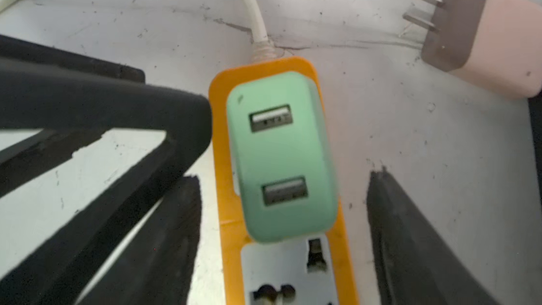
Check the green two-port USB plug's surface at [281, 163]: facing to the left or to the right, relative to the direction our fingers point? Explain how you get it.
Normal (right, down, forward): (-0.16, 0.11, -0.98)
Fingers: (0.01, -0.76, 0.64)
Result: left
